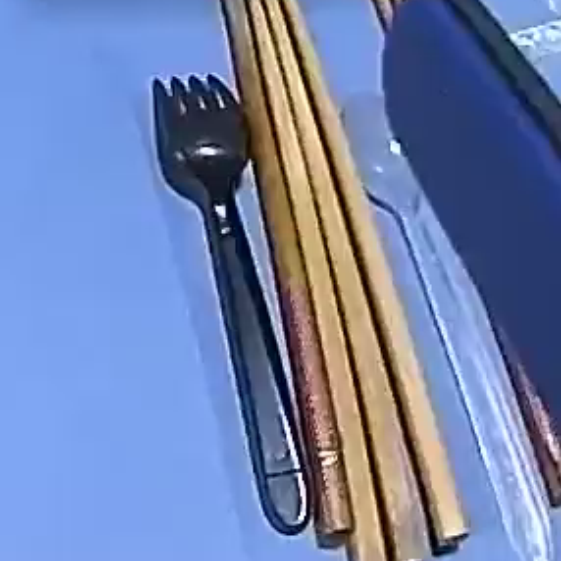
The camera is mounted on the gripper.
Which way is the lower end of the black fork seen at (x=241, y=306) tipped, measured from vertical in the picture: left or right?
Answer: right
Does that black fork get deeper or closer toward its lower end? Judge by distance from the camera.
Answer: closer
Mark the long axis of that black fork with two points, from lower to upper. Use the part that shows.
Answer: (x=297, y=536) and (x=178, y=74)
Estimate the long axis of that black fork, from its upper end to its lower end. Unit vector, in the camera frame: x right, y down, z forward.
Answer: x=0.26, y=0.84, z=-0.47
